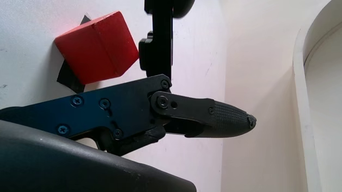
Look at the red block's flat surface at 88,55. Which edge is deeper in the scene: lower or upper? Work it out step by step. Normal (right, down, forward): (-0.34, 0.56, -0.76)
Result: The lower edge.
